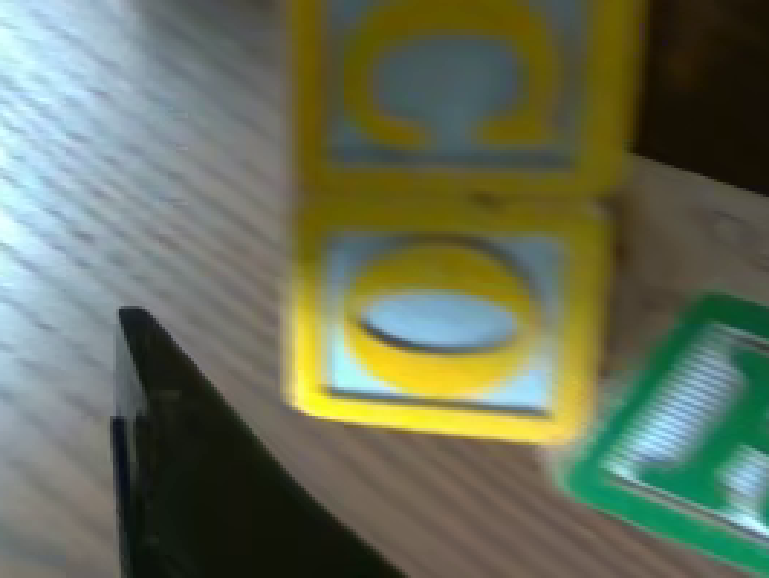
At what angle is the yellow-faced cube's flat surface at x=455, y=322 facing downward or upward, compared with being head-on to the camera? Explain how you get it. Normal (right, down, forward): [0.03, 0.54, -0.84]
Result: Downward by 35 degrees
